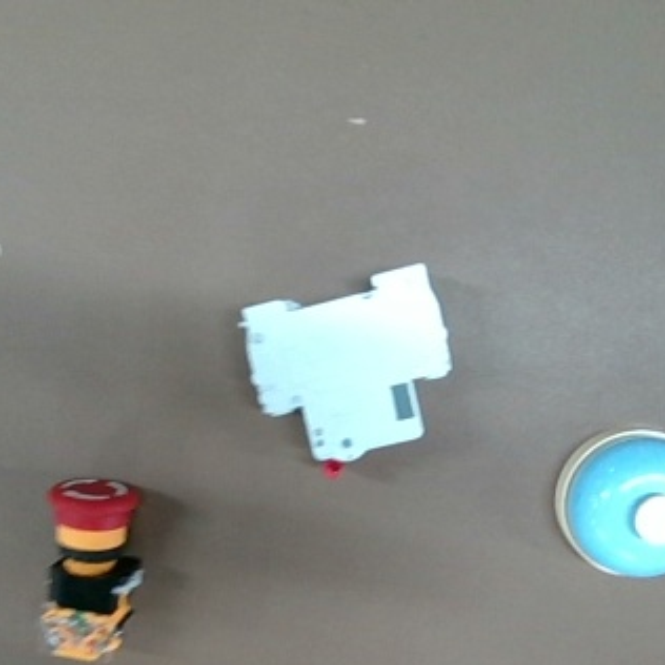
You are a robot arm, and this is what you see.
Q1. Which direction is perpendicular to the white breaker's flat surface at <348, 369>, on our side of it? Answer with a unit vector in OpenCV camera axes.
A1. (-0.06, 0.00, -1.00)

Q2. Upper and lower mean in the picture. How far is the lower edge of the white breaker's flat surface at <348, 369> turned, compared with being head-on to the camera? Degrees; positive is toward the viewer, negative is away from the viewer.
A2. -2

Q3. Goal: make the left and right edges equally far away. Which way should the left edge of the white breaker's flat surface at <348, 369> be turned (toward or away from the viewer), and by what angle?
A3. turn it toward the viewer by 2°

